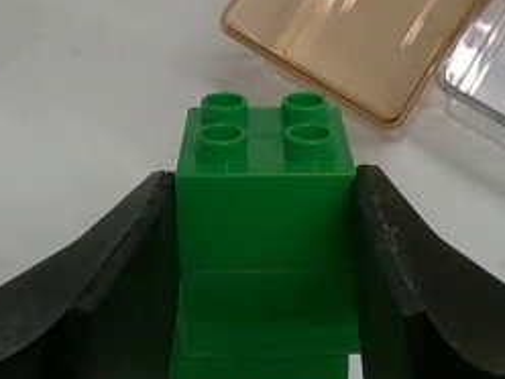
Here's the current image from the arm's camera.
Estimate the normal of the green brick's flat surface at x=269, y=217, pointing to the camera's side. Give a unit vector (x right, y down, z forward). (0.02, 0.47, -0.88)
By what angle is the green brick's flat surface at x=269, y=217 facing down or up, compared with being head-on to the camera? 30 degrees down.
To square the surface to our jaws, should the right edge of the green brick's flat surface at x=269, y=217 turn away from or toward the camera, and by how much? Turn it 4 degrees toward the camera.
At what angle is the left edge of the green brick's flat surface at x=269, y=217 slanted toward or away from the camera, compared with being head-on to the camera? 2 degrees toward the camera.
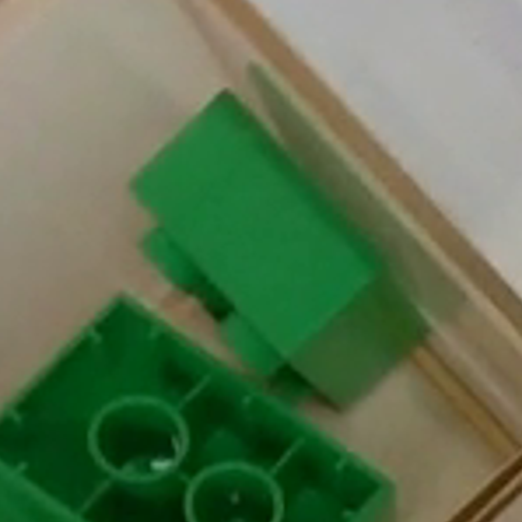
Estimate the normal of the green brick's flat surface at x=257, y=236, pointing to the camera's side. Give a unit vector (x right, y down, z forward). (-0.29, -0.30, -0.91)
